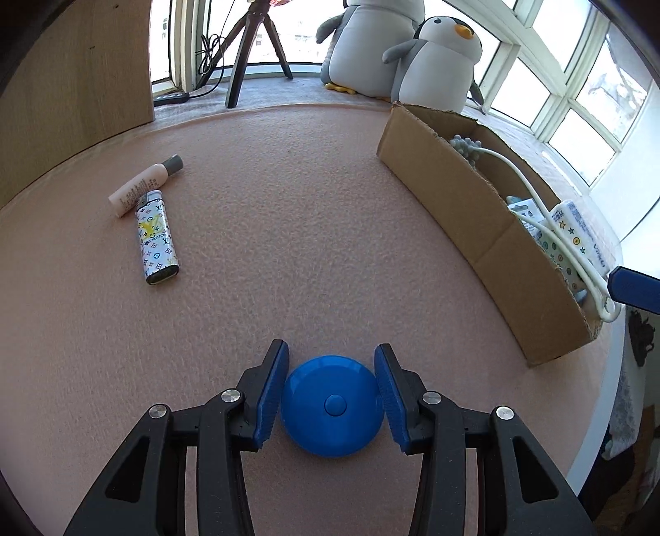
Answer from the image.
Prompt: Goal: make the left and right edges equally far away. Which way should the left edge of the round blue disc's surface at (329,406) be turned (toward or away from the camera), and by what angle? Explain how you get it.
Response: Normal (right, down, forward): [0.15, -0.49, -0.86]
Result: Turn it 8° away from the camera

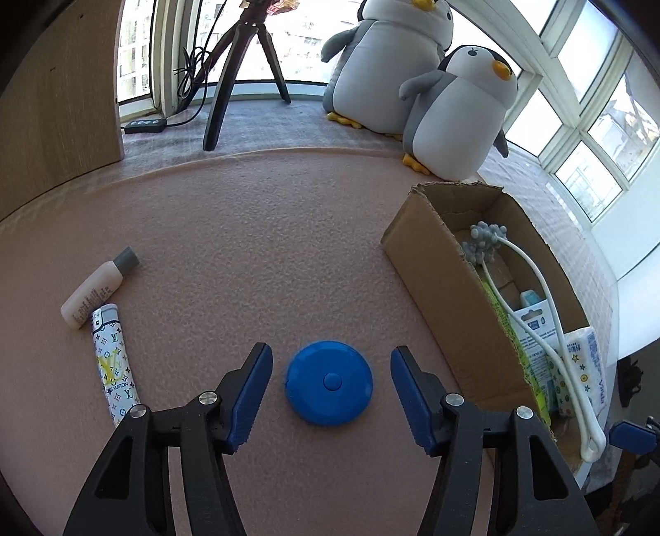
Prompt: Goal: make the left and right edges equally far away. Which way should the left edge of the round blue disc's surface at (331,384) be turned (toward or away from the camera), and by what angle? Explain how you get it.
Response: Normal (right, down, forward): [0.25, -0.52, -0.82]
Result: Turn it 15° away from the camera

